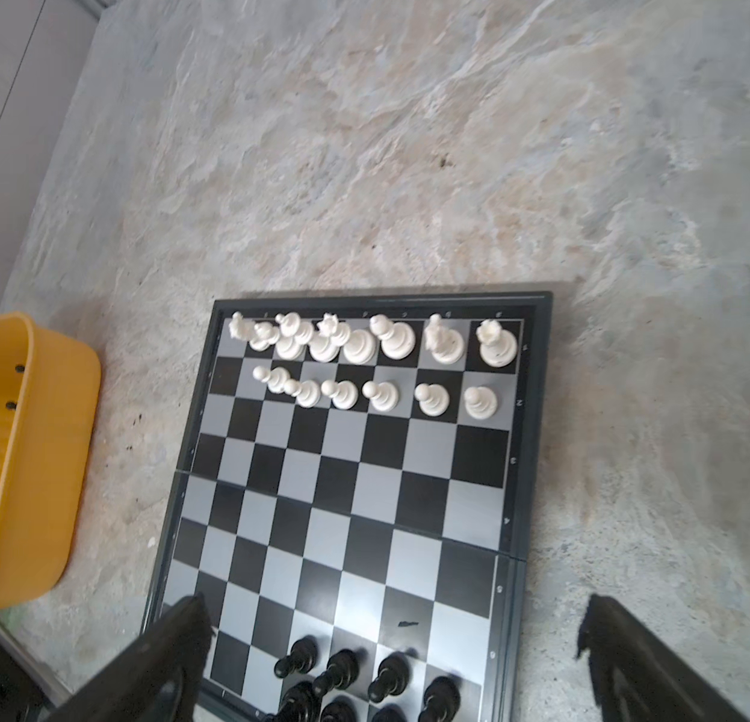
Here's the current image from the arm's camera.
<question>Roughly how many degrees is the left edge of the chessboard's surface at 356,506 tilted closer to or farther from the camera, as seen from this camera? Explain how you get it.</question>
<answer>Normal (right, down, forward): (-0.46, -0.26, -0.85)
Result: 30 degrees farther</answer>
